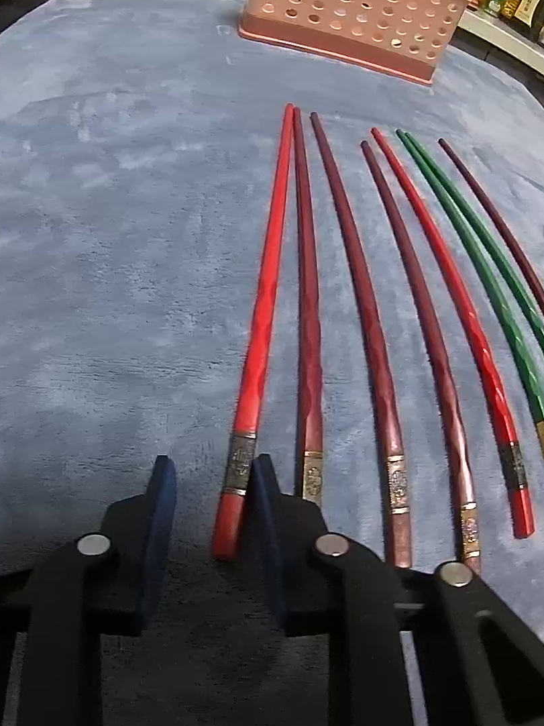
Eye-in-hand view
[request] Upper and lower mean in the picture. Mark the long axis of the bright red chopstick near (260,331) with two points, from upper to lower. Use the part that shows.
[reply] (289,103) and (220,558)
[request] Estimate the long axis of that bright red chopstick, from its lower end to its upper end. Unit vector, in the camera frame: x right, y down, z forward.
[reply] [0.12, -0.89, 0.44]
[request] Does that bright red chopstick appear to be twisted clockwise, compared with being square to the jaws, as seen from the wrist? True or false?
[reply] true
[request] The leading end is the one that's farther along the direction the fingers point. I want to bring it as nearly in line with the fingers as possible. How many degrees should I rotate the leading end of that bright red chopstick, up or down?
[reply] turn it 49° down
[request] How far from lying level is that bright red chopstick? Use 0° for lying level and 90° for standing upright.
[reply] 0°
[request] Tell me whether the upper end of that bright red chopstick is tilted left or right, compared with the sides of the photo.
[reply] right
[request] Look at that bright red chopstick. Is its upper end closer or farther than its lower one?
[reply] farther
